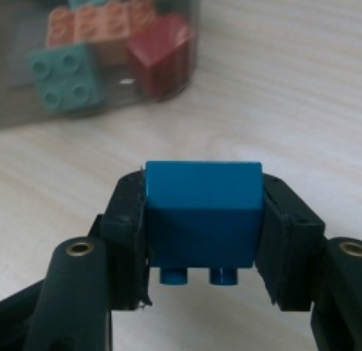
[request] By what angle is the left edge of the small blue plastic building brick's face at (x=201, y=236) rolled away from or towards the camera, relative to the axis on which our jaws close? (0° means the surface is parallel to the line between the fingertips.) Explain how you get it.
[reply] Normal (right, down, forward): (0.00, 0.39, -0.92)
Line between the fingertips: (1.00, 0.01, 0.04)
Result: Away from the camera by 2°.
